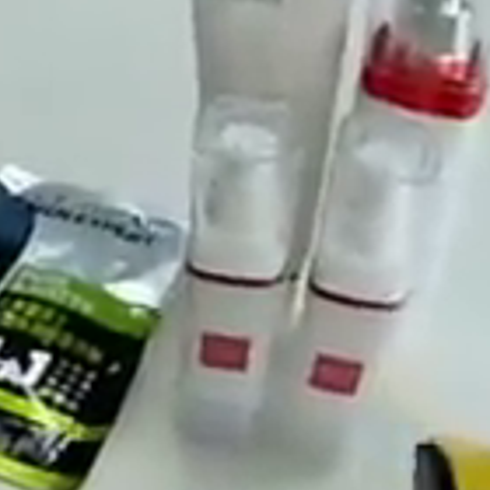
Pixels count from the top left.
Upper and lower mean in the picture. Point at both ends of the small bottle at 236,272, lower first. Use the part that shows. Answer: 215,442 and 248,101
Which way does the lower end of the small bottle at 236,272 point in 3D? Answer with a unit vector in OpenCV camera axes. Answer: x=-0.07, y=0.82, z=0.57
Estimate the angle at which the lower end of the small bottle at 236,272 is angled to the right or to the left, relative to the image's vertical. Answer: 5° to the left
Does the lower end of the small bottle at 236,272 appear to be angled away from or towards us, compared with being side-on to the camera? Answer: away from us
